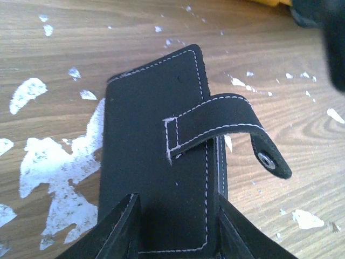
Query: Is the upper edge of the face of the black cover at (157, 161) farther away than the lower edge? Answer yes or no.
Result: Yes.
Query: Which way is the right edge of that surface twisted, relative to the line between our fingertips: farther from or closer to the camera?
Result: Closer.
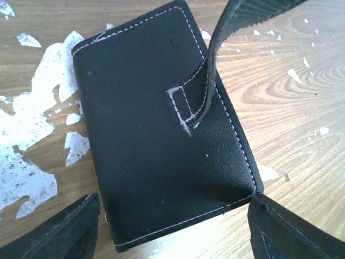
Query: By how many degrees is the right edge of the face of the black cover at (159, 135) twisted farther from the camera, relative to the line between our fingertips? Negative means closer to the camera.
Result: -5
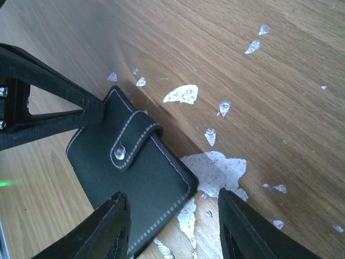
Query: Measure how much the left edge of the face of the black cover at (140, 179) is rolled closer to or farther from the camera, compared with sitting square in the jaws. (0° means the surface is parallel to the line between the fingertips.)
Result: Farther by 31 degrees.
